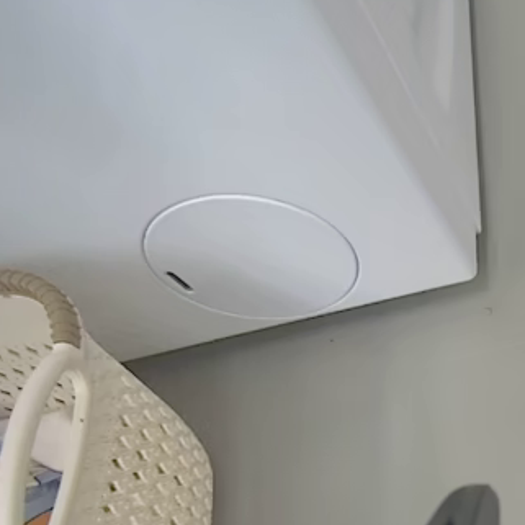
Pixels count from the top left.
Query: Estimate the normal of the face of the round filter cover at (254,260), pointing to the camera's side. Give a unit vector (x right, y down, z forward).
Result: [-0.10, 0.81, -0.58]
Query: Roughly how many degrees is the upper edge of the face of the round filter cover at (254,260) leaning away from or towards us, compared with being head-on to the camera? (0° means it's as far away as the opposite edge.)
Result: towards us by 54 degrees
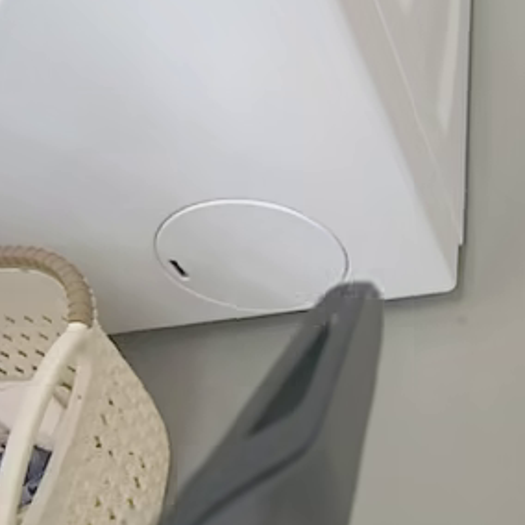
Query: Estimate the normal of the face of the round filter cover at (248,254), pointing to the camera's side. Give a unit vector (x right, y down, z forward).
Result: [-0.16, 0.81, -0.56]
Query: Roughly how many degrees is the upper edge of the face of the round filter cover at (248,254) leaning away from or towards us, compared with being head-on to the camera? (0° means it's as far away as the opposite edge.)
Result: towards us by 55 degrees
